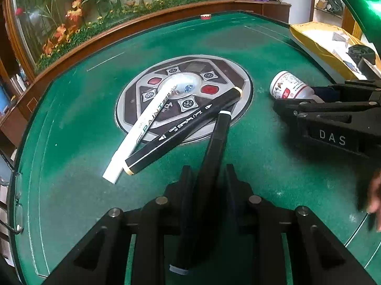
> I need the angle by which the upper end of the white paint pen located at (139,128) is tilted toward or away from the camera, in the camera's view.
away by 26 degrees
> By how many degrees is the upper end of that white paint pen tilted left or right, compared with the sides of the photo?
right by 34 degrees
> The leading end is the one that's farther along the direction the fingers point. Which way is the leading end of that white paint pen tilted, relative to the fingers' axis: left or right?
right
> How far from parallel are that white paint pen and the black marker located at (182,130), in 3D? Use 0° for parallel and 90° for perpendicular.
30 degrees
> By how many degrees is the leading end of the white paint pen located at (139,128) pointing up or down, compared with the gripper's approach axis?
up by 38 degrees
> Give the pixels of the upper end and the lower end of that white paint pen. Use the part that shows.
(176,78) and (108,180)
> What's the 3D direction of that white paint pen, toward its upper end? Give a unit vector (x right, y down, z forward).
x=0.38, y=-0.81, z=0.45
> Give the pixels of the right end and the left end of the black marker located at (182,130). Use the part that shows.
(241,89) and (125,171)
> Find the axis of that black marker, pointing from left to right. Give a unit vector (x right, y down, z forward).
x=0.78, y=-0.58, z=0.22
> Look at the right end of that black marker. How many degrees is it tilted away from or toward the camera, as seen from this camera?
away by 16 degrees
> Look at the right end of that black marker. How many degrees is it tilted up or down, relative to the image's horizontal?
up by 35 degrees
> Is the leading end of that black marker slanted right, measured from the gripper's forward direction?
yes
